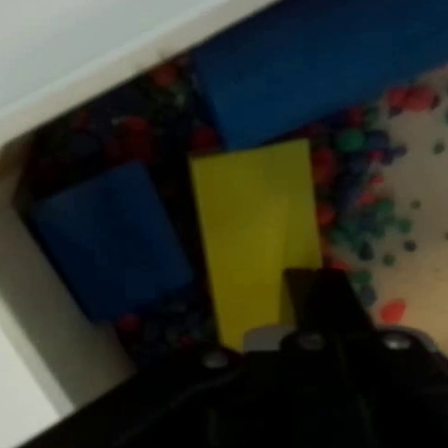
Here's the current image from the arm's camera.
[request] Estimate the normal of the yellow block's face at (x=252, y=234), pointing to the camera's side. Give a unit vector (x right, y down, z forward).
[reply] x=0.13, y=0.24, z=-0.96
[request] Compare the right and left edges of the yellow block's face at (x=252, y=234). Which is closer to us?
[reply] left
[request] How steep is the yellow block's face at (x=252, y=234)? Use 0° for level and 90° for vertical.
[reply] 4 degrees
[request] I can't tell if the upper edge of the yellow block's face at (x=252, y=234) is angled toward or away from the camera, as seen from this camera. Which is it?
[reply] toward
